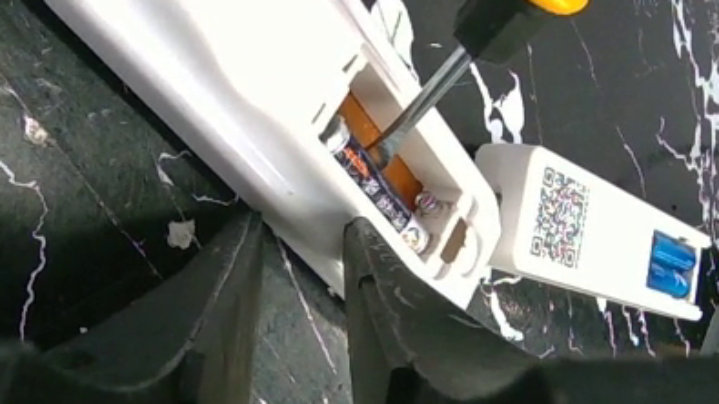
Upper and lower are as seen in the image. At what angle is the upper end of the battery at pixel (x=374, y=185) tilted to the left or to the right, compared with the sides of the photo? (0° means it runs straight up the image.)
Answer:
left by 39°
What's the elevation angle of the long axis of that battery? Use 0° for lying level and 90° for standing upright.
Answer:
1°
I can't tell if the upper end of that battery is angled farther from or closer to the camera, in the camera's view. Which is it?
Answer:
closer
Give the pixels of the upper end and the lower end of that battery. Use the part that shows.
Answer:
(x=325, y=124) and (x=425, y=247)
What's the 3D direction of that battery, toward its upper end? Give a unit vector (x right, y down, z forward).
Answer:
x=-0.50, y=-0.60, z=-0.62
